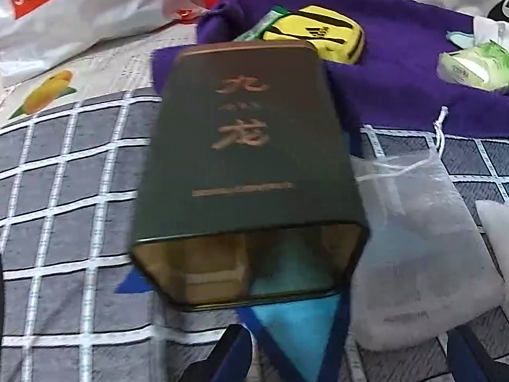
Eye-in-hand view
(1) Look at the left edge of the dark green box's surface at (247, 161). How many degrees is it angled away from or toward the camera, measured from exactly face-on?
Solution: 6 degrees away from the camera
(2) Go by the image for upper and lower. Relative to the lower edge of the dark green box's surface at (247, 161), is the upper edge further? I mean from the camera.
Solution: yes
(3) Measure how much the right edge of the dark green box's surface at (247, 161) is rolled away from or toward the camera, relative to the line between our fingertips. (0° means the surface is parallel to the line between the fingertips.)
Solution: 9 degrees away from the camera
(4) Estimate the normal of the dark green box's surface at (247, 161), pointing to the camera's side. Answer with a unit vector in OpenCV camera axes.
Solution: (-0.07, -0.62, -0.78)
